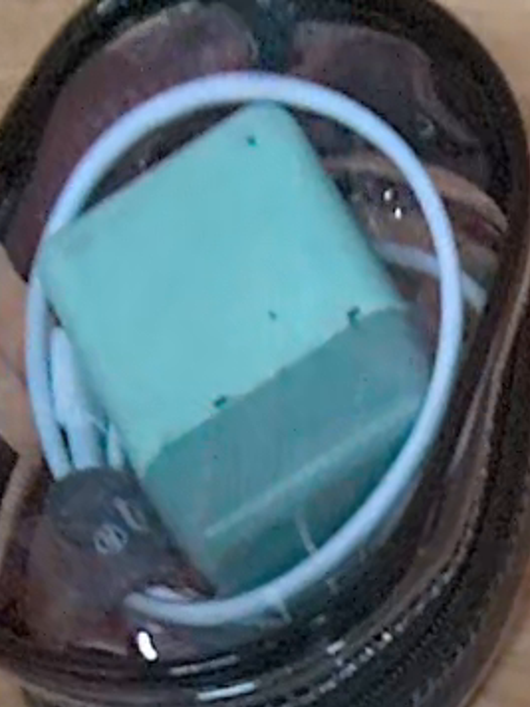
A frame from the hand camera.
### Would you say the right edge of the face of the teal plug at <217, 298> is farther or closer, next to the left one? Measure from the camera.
Closer.

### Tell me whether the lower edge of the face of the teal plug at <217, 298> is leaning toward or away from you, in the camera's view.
Toward.

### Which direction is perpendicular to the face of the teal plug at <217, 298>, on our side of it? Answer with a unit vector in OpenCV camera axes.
x=-0.42, y=-0.51, z=-0.75

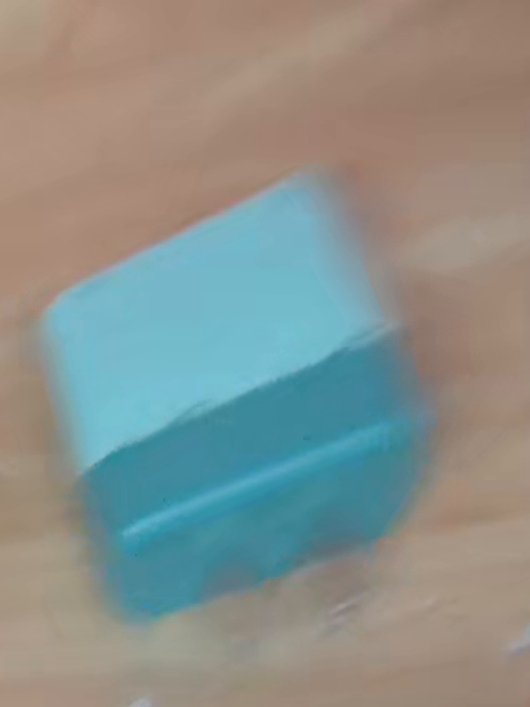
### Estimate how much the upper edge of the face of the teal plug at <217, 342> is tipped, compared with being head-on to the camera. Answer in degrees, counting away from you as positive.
41

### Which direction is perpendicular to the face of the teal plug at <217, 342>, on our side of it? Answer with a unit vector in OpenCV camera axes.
x=-0.06, y=-0.64, z=-0.76

